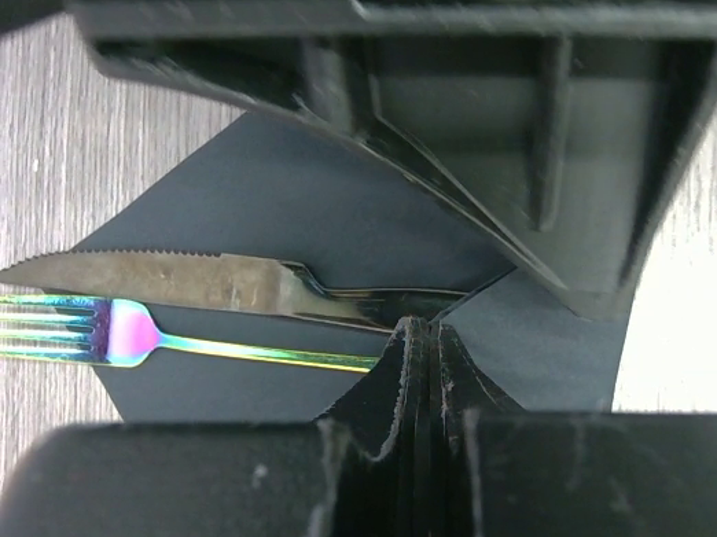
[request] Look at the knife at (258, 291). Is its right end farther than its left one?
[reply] No
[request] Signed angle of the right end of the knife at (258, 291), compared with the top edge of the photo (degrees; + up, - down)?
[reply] -7
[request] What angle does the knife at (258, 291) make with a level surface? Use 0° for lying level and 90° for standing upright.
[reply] 1 degree
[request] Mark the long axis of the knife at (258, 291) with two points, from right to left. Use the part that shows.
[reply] (461, 316) and (2, 259)
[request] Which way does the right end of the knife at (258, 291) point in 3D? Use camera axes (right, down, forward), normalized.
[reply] (0.95, 0.11, -0.28)
